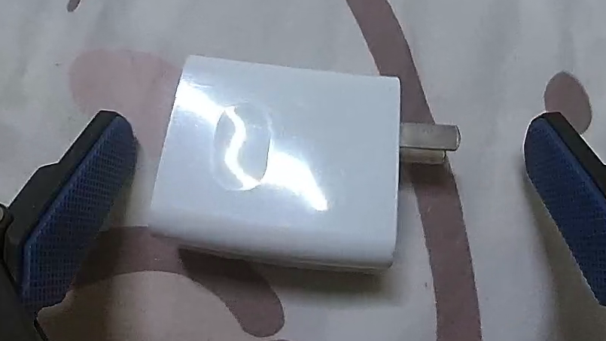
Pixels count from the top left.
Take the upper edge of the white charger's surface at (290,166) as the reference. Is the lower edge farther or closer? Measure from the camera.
Closer.
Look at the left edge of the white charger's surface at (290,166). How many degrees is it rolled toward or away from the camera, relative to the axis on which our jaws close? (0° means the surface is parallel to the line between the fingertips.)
Toward by 2 degrees.
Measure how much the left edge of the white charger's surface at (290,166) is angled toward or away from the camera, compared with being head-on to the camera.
Away by 2 degrees.
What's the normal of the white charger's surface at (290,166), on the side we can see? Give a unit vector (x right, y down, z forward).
(-0.01, -0.27, -0.96)
